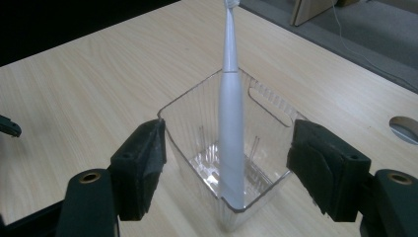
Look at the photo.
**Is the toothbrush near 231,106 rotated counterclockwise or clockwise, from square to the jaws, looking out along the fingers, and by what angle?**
1 degree CCW

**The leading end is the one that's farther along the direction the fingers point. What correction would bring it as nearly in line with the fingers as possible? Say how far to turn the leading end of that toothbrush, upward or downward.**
turn it 73 degrees down

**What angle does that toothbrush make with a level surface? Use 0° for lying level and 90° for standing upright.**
39 degrees

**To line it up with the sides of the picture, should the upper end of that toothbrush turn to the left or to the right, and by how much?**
0 degrees

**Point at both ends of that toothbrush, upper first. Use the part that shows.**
230,0 and 231,206

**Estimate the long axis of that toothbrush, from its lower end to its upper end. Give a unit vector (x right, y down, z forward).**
[-0.01, -1.00, -0.02]

